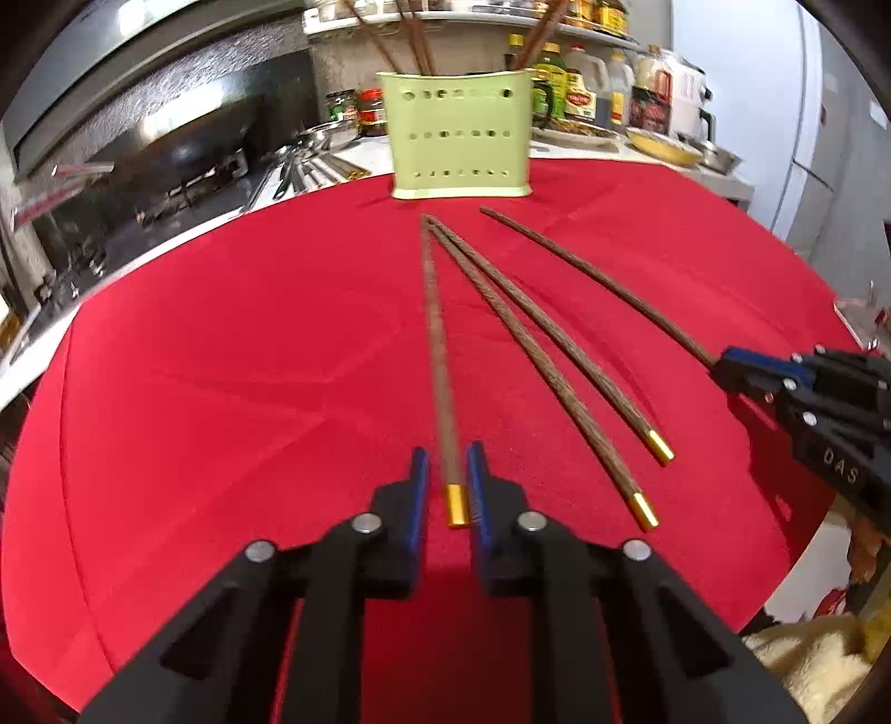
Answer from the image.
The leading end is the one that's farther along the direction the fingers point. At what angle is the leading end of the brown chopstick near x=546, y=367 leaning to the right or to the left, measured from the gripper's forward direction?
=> 23° left
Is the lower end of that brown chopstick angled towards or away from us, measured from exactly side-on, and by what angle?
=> 44° towards
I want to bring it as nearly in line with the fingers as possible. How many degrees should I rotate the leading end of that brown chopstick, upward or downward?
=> Turn it 33° down
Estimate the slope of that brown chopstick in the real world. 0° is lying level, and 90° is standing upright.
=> 1°
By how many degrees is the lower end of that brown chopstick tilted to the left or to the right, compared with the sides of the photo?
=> 36° right
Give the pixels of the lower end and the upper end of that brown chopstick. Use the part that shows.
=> x=653, y=528 and x=422, y=216
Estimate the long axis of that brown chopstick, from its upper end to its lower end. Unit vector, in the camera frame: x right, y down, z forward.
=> x=0.35, y=0.67, z=-0.65
